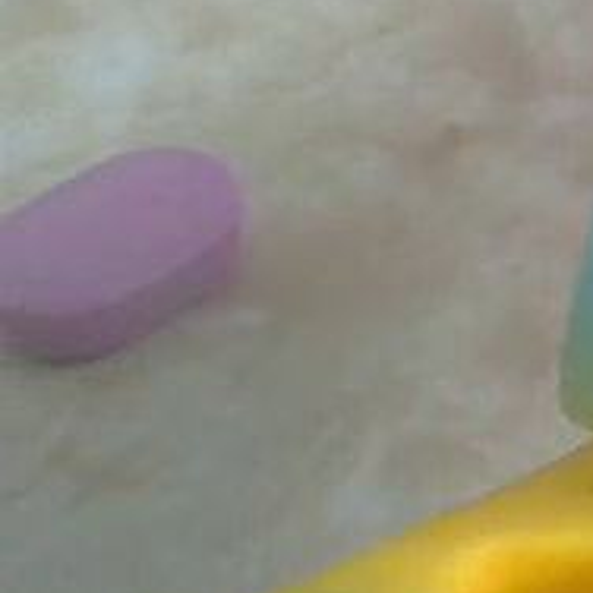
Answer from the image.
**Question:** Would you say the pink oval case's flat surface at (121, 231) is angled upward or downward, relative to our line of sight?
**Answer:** upward

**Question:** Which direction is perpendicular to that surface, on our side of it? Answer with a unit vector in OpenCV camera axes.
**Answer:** [-0.05, -0.61, -0.79]

